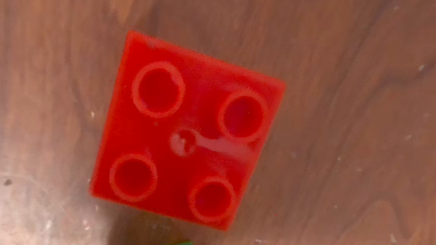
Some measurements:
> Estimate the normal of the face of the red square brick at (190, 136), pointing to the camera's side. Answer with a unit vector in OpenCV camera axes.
[0.26, 0.26, -0.93]
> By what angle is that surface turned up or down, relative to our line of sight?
17 deg down.
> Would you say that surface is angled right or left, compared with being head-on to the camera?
Right.
